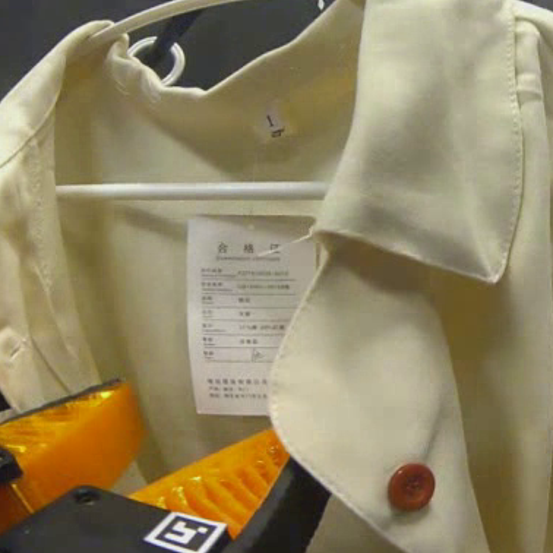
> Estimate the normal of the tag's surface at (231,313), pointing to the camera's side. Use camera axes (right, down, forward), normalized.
(0.07, -0.06, -1.00)
